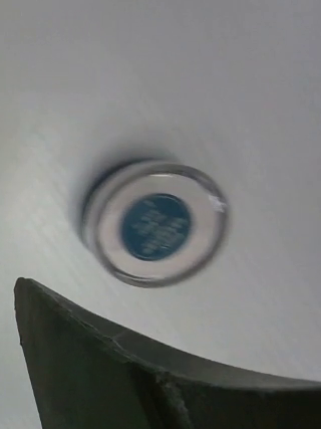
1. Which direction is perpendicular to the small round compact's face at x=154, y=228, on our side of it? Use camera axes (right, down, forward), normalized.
[0.37, 0.24, -0.90]
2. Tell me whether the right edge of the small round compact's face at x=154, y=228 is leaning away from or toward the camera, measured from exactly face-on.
away
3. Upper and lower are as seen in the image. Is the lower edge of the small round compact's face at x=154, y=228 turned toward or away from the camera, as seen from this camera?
away
